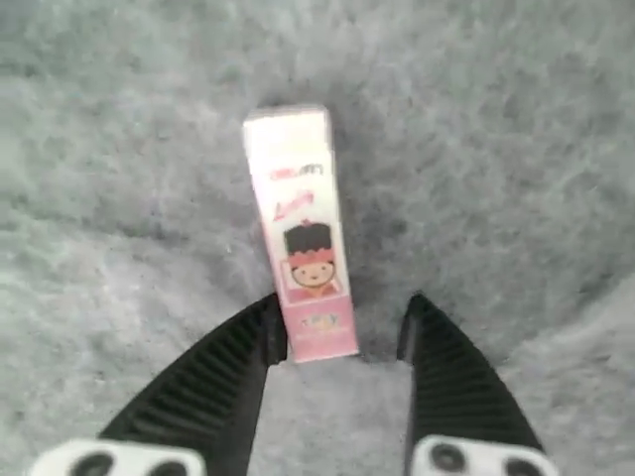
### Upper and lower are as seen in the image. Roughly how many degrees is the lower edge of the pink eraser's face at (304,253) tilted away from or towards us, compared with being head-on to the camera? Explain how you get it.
Normal (right, down, forward): x=0.02, y=0.53, z=-0.85
Result: 34° away

